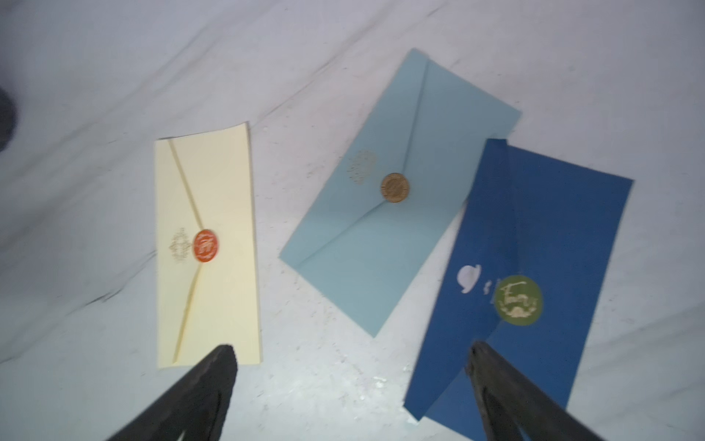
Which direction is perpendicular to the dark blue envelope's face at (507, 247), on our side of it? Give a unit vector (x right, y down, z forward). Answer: [-0.15, -0.08, -0.99]
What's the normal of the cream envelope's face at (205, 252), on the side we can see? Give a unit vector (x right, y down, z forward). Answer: [-0.16, -0.08, -0.98]
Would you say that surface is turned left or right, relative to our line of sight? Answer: Left.
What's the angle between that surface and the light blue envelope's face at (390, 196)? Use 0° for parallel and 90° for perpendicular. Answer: 0°.
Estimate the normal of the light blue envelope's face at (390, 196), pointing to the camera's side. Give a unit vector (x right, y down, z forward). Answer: [-0.16, -0.08, -0.98]
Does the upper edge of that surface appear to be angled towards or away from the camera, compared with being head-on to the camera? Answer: Away.
